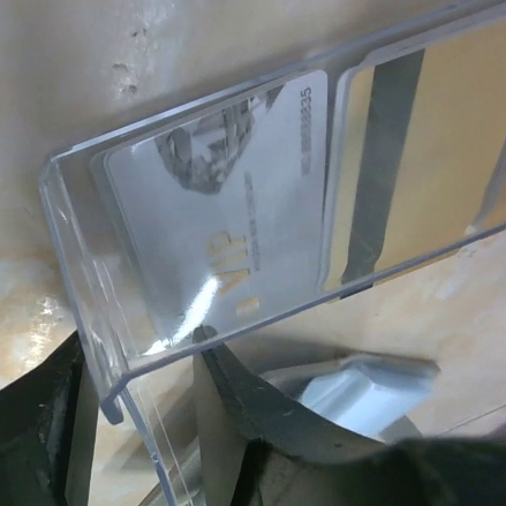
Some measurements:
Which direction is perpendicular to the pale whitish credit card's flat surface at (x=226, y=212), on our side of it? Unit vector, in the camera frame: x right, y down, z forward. x=0.45, y=0.64, z=-0.62
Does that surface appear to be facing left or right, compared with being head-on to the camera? Right.
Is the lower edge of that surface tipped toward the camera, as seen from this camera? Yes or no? No.
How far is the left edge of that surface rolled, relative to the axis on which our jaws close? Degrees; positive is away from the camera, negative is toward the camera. -19
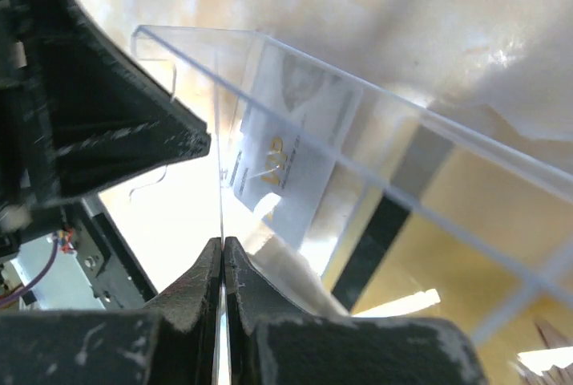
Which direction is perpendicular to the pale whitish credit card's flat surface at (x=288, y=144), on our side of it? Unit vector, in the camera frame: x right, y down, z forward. x=-0.56, y=0.30, z=-0.77
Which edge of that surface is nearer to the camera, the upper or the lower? Upper.
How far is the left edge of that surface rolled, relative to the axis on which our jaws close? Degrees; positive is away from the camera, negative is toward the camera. 43
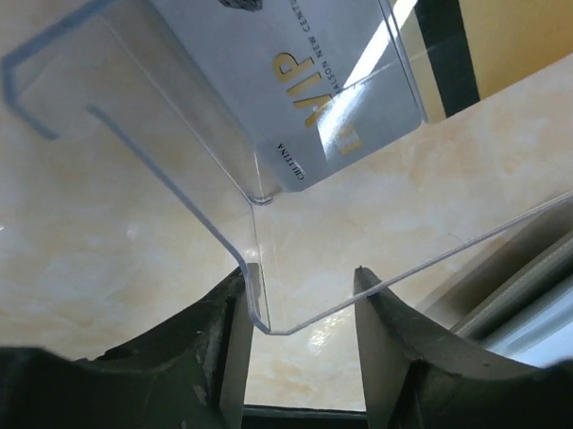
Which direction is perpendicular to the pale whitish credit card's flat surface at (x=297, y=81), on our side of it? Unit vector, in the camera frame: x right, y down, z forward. x=0.07, y=0.65, z=-0.75
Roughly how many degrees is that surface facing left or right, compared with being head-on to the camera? Right by 6 degrees.
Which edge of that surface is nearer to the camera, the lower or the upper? Upper.
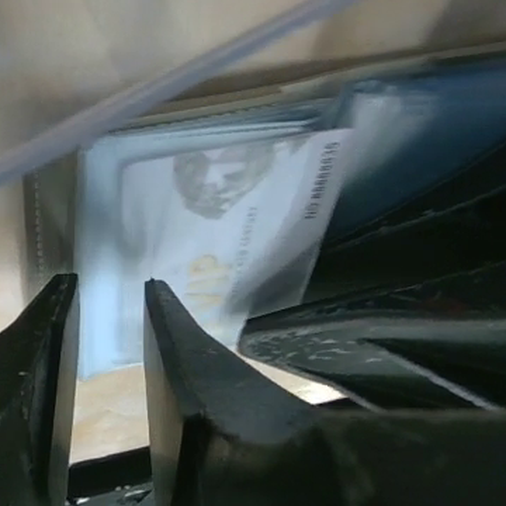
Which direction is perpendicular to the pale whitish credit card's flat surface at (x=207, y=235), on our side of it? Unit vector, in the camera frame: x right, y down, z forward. x=0.38, y=0.68, z=-0.63
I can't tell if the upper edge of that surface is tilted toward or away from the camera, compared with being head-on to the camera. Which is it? Toward.
